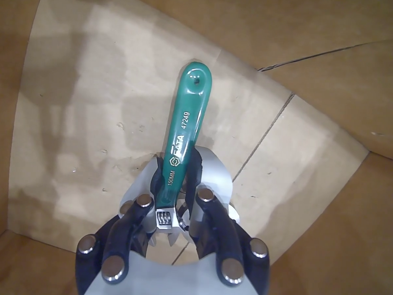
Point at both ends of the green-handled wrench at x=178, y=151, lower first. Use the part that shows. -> x=158, y=235 and x=199, y=62
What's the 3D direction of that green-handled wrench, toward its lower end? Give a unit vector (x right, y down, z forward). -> x=-0.25, y=0.95, z=0.18
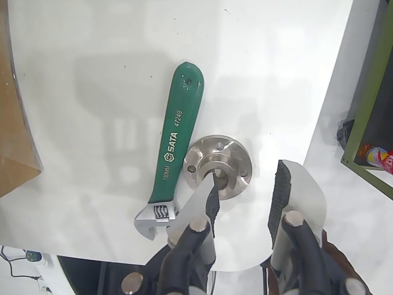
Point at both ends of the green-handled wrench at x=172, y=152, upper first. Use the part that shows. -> x=190, y=63 and x=156, y=240
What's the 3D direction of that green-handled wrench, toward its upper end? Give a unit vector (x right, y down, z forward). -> x=0.23, y=-0.92, z=-0.32
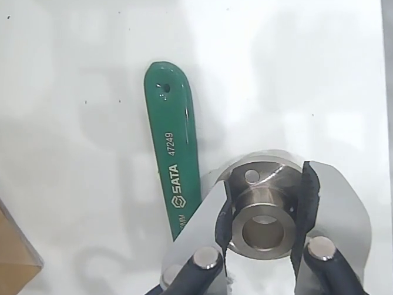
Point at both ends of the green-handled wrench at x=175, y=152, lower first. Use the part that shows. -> x=188, y=236 and x=163, y=61
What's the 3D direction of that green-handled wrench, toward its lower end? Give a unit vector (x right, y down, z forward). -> x=0.10, y=0.96, z=0.25
